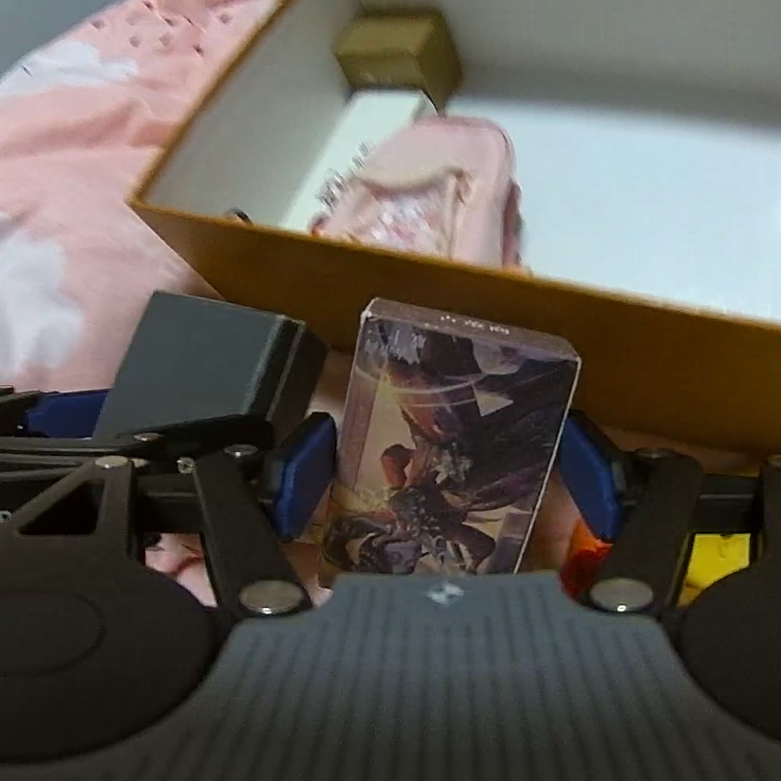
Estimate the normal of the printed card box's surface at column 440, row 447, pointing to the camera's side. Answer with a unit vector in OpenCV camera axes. (-0.17, 0.21, -0.96)
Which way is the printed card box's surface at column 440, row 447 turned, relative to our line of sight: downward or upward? Down.
